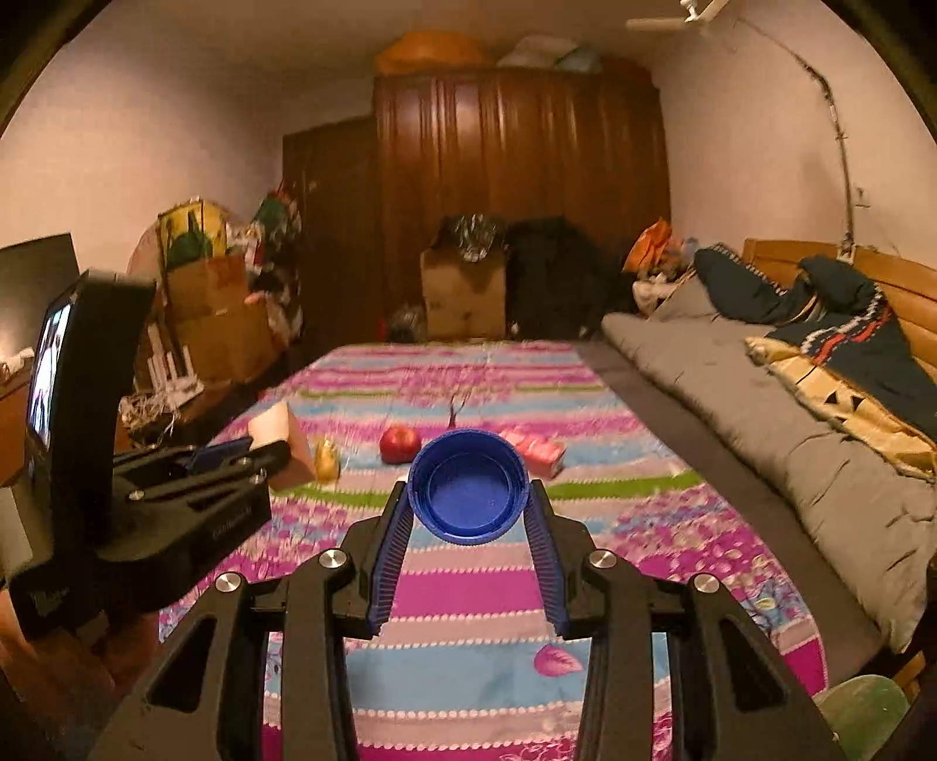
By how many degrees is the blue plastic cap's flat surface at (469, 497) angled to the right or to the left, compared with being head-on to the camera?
8 degrees left

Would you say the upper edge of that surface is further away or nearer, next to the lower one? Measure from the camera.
Further away

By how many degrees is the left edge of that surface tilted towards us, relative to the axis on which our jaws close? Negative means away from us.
-8

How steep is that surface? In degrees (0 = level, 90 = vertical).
35 degrees

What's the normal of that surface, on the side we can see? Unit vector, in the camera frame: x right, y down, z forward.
(-0.14, -0.58, -0.80)

